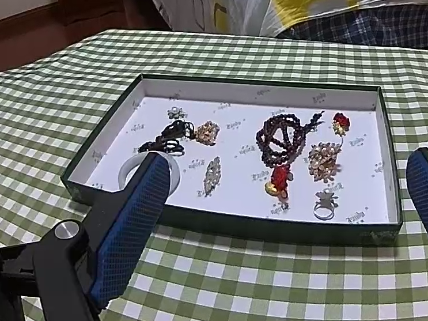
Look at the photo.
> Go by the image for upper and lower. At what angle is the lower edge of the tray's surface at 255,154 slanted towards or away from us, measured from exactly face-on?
towards us by 45 deg
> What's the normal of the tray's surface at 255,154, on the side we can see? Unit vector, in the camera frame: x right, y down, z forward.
x=-0.14, y=-0.70, z=-0.70
